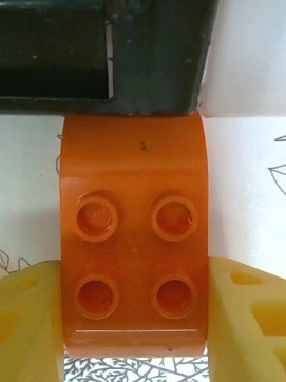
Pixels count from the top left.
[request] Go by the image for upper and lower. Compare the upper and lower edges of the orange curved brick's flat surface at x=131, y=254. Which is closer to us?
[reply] upper
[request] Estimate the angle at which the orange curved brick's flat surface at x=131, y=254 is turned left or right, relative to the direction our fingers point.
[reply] left by 1 deg
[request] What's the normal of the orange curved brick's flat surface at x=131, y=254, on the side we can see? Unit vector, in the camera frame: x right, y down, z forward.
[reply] (0.02, 0.21, -0.98)
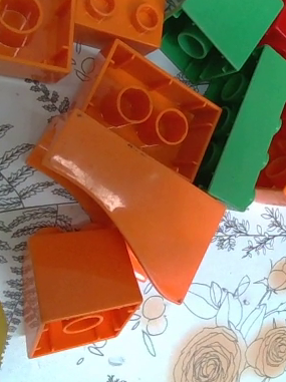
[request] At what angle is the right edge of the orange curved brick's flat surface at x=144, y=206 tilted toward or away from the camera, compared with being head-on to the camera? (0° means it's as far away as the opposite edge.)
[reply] away by 25 deg
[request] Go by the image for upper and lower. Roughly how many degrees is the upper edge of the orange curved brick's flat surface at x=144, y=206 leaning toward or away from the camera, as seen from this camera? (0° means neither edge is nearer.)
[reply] toward by 6 deg
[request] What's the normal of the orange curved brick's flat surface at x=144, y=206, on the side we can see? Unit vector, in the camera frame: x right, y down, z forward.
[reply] (0.42, 0.07, -0.91)
